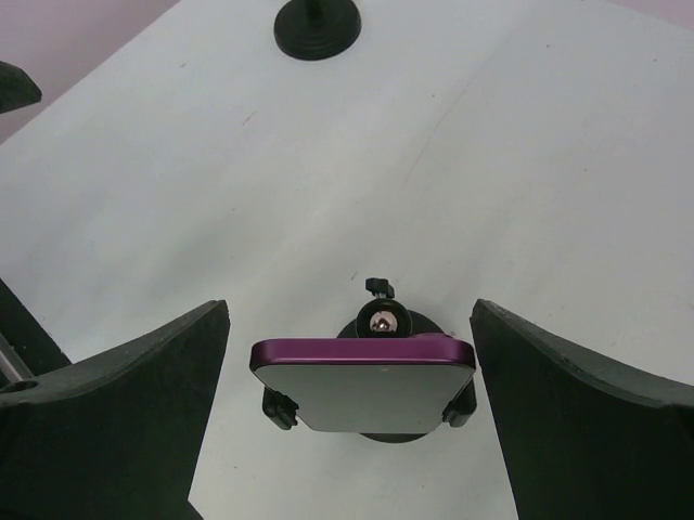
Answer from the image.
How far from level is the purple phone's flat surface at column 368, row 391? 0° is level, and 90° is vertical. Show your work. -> Normal (right, down, forward): (-0.02, 0.86, -0.50)
Up: (-0.12, -0.39, -0.91)
Result: 83°
